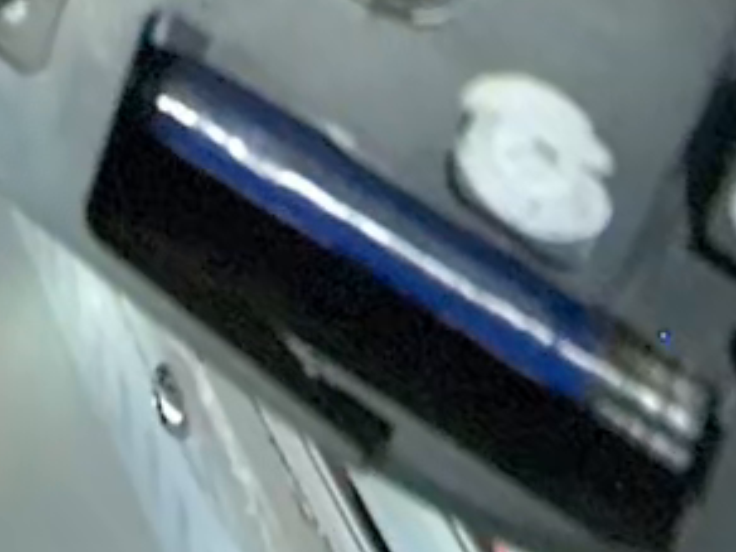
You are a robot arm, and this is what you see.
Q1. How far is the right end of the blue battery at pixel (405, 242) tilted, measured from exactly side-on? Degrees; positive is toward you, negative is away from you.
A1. -2

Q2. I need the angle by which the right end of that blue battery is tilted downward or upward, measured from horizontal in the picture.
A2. 33 degrees downward

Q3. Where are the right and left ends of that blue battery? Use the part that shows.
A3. (704, 437) and (141, 71)

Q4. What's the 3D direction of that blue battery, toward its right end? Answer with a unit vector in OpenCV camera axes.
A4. (0.89, 0.46, 0.02)

